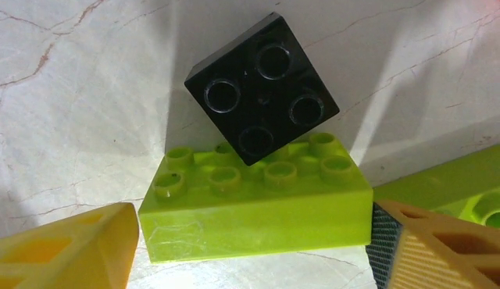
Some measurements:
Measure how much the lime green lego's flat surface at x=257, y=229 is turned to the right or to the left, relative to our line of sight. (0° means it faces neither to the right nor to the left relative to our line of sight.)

To the right by 4°

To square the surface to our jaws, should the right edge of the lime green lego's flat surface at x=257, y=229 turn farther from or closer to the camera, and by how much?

Turn it closer to the camera by 2°

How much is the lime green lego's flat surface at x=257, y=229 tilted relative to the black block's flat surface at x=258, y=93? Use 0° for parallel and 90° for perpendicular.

3°

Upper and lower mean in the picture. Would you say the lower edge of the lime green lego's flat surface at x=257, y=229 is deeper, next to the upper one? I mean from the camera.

Yes

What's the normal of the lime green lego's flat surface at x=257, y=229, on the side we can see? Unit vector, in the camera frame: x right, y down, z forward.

x=0.03, y=0.40, z=-0.92

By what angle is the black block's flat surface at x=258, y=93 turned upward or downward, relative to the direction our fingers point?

Upward by 7°

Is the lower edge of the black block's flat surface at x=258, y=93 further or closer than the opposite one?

Further

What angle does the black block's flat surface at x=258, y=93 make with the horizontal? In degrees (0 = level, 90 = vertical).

1°

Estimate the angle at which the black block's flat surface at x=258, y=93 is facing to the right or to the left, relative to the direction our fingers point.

To the right by 2°

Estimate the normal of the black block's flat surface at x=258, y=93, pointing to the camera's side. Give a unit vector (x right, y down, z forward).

x=0.04, y=0.45, z=-0.89

